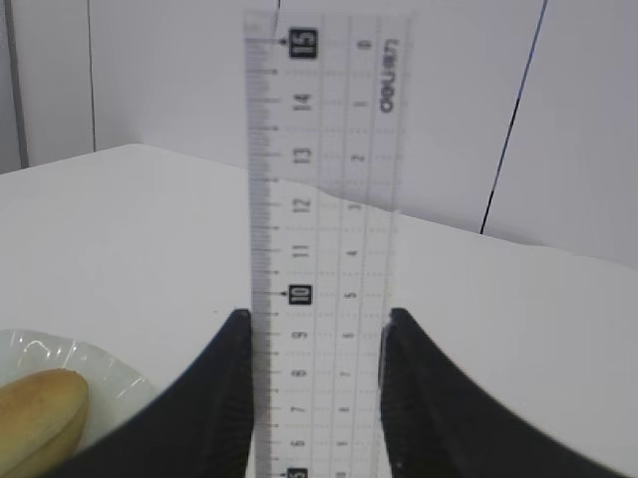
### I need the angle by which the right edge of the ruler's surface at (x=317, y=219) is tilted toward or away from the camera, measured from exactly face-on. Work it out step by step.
Normal (right, down, forward): x=0.00, y=0.37, z=-0.93
Result: 0 deg

